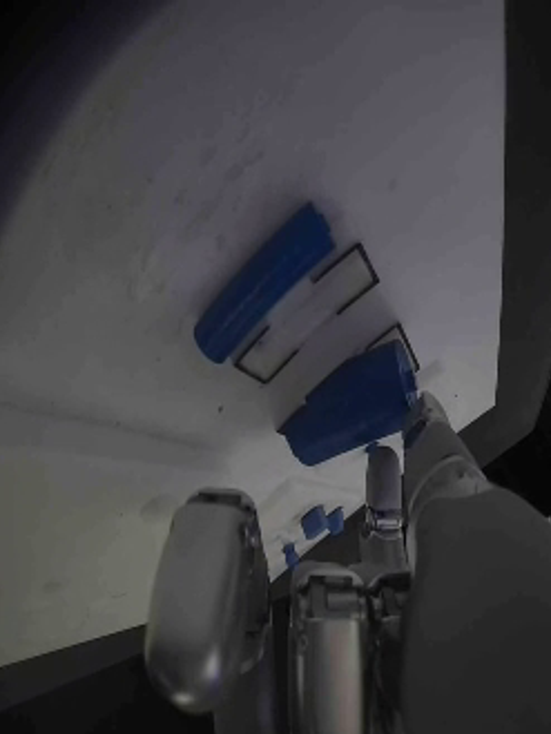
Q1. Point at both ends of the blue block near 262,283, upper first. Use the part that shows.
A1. 325,219 and 206,355

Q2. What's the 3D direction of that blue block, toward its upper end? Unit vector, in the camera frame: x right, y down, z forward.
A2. [0.70, -0.64, -0.32]

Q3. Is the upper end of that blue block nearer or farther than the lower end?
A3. nearer

